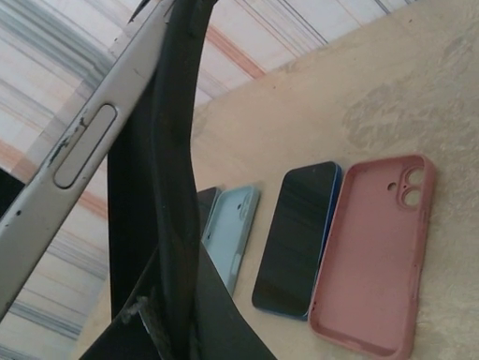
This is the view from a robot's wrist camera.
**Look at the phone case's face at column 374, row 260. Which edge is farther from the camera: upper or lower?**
Upper.

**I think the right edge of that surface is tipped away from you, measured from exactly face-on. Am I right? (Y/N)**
N

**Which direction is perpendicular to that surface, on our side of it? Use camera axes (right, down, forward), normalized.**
[-0.72, -0.48, -0.50]

